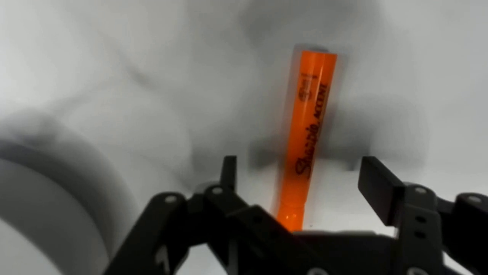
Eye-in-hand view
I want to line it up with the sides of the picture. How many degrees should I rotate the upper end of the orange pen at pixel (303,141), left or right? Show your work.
Ends: upper (319,51); lower (287,230)
Result: turn it left by 10 degrees
